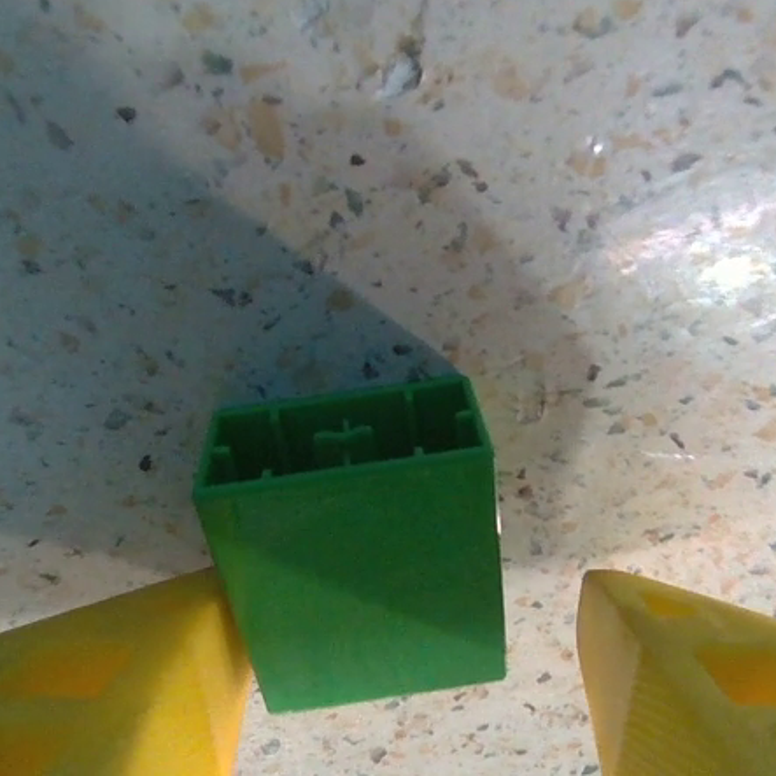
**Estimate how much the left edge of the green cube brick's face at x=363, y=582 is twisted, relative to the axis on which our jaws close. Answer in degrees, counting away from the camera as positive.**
-7

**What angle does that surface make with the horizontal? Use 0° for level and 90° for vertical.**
3 degrees

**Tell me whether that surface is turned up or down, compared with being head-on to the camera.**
down

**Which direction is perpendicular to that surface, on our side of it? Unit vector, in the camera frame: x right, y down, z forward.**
(0.08, 0.48, -0.87)

